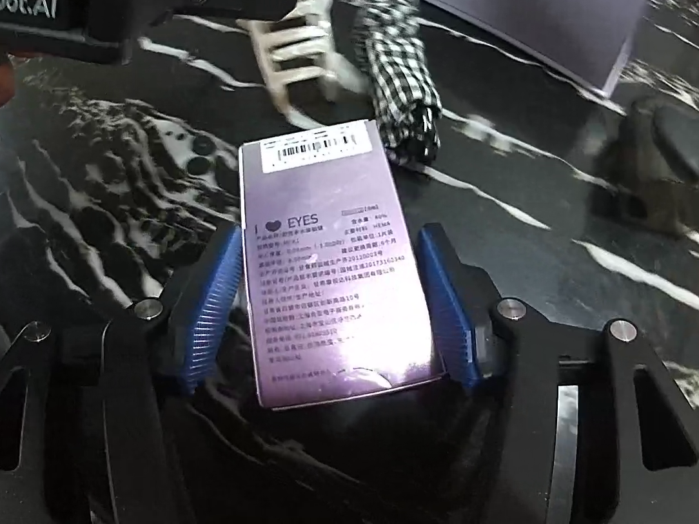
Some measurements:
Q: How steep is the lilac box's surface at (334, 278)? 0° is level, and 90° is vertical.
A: 4°
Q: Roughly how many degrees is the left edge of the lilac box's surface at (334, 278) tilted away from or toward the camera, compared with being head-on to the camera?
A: away by 4°
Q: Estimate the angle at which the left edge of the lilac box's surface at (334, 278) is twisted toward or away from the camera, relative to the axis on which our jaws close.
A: away by 4°
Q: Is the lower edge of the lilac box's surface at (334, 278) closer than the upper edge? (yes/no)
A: yes
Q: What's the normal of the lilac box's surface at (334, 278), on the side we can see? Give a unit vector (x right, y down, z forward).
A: [-0.03, -0.39, -0.92]
